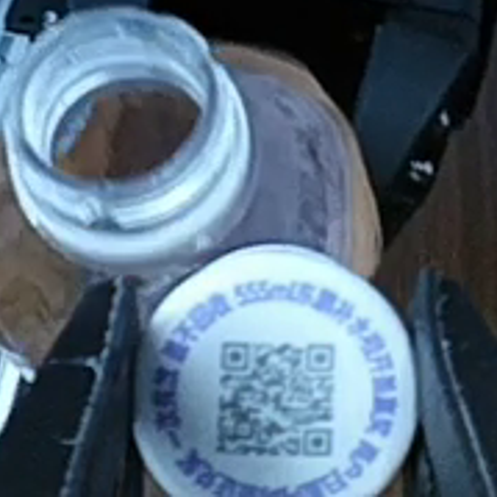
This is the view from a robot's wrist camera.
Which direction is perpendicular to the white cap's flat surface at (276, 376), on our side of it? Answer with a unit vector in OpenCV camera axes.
x=-0.01, y=-0.08, z=-1.00
